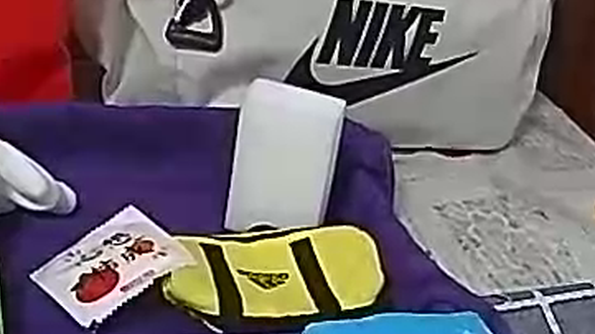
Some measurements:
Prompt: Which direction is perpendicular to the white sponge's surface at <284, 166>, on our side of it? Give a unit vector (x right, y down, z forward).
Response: [-0.17, 0.36, -0.92]

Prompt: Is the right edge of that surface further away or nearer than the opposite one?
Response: nearer

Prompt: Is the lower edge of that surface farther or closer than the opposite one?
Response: farther

